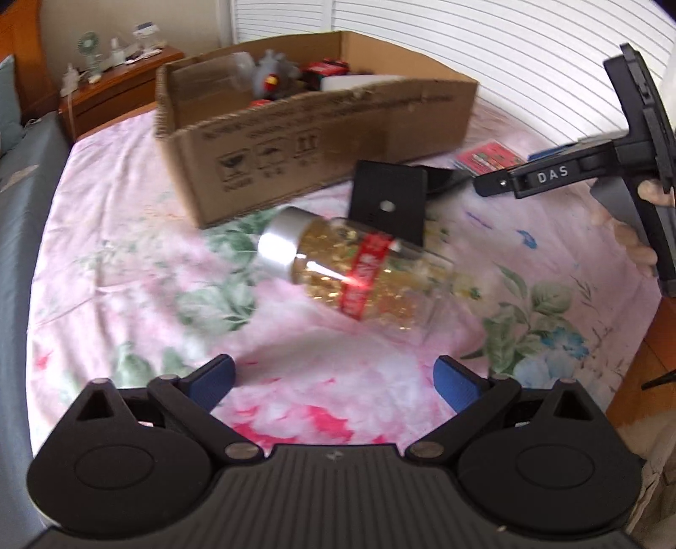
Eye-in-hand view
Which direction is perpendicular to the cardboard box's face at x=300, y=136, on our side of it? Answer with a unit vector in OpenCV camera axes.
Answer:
[0.48, 0.72, -0.51]
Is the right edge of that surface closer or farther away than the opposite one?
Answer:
farther away
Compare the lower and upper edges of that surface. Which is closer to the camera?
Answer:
upper
